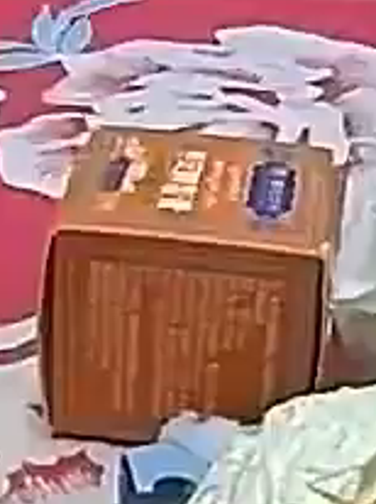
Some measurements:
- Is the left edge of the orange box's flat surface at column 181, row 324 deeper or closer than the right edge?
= Deeper.
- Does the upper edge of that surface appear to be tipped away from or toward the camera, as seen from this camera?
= Toward.
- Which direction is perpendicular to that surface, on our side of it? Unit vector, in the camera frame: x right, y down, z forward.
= (-0.14, 0.42, -0.90)
